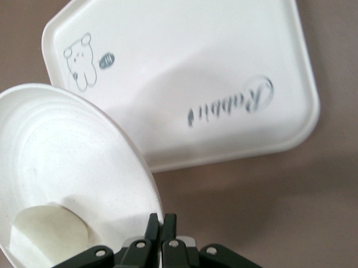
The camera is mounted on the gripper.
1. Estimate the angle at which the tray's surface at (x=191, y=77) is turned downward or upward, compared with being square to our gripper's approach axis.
downward by 5°
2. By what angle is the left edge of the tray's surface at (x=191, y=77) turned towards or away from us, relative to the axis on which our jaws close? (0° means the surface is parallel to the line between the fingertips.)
away from us by 30°
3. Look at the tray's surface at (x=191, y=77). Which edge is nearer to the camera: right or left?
the right edge
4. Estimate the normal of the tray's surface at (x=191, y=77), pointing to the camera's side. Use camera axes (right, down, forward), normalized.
(-0.48, 0.15, -0.86)
